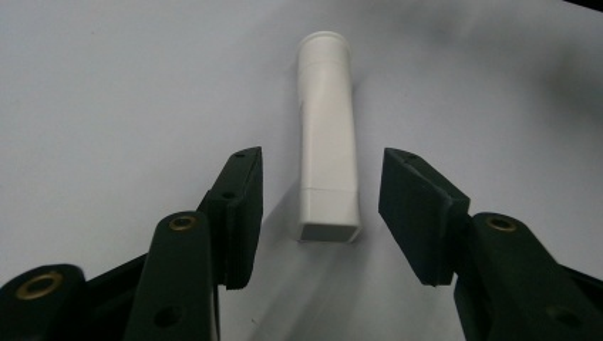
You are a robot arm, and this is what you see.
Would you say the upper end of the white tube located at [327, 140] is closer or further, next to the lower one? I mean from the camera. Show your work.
Ends: upper [320, 31]; lower [334, 242]
Axis, lower to upper (right, down, forward): (-0.02, -0.89, 0.46)
Result: Further.
